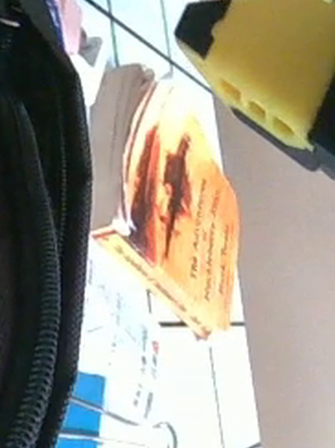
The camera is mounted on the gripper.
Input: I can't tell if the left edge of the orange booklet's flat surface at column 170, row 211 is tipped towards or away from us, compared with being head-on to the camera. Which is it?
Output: Towards
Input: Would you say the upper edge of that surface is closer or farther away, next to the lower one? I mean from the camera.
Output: Farther away
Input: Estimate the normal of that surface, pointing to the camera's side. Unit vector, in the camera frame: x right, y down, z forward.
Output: (0.91, -0.09, -0.40)
